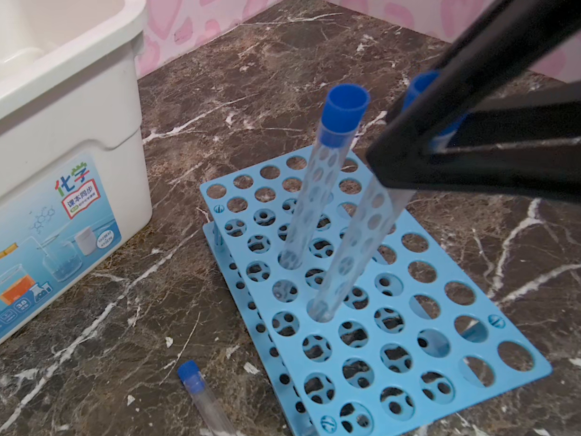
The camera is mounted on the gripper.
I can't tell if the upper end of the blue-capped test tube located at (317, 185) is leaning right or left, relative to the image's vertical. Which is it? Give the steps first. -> Ends: upper (354, 84); lower (286, 269)
Result: right
